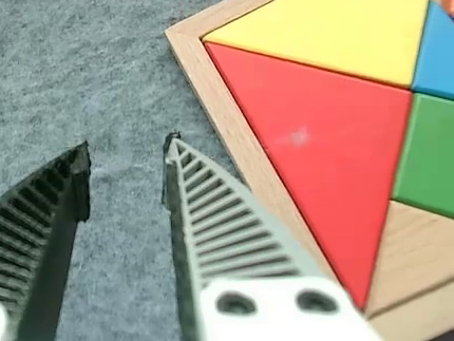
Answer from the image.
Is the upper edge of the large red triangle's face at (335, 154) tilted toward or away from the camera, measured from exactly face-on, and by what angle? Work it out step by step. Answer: Normal (right, down, forward): (-0.05, -0.20, -0.98)
Result: 14 degrees away
